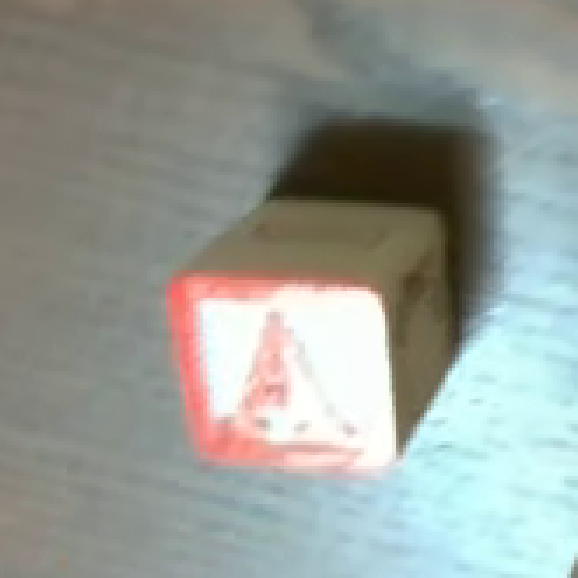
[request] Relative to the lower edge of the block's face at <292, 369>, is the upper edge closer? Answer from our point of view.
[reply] Yes.
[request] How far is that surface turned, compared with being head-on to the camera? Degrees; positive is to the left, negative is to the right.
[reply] 21
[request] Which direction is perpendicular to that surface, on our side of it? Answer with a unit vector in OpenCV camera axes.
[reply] x=-0.33, y=0.38, z=-0.87
